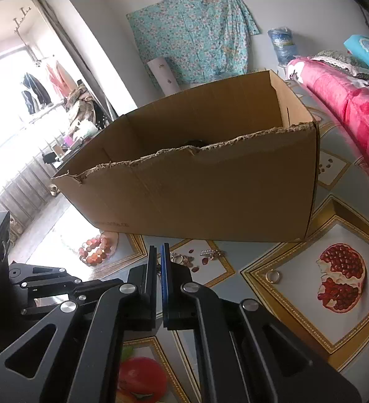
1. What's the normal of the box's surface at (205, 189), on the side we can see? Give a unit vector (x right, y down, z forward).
(-0.30, 0.73, -0.62)
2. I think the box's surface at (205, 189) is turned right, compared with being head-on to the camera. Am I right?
nope
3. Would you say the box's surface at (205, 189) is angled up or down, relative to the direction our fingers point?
down
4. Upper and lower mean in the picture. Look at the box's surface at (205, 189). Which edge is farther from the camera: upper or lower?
lower
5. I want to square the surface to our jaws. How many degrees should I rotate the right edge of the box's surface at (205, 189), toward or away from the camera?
turn it 22 deg away from the camera
